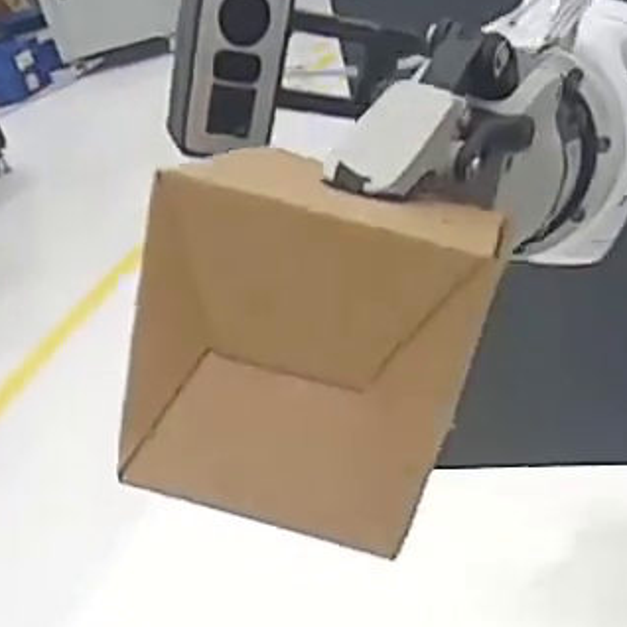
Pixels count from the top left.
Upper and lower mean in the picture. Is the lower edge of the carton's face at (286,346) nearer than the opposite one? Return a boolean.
false

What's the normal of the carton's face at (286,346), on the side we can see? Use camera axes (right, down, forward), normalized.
(-0.09, 0.23, -0.97)

